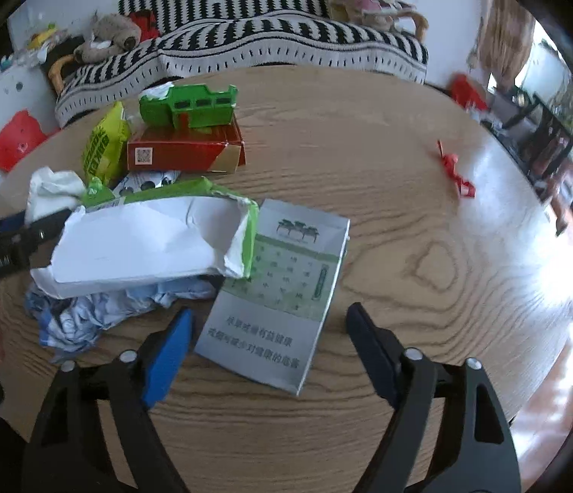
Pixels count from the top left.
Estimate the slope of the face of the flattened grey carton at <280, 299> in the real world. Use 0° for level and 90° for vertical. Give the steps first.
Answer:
Normal (right, down, forward): [-0.08, -0.43, -0.90]
Up: [0.02, -0.48, -0.88]
Result: 7°
